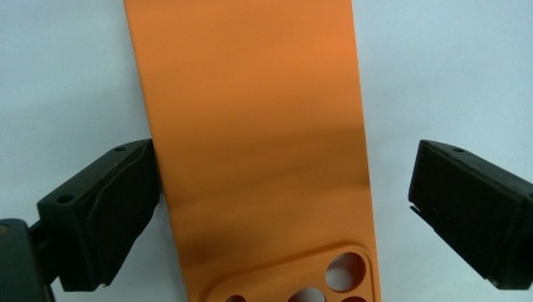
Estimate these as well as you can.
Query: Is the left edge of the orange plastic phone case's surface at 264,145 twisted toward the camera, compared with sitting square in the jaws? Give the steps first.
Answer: Normal (right, down, forward): (0.22, 0.11, -0.97)
Line between the fingertips: (1.00, 0.00, 0.00)
Result: yes
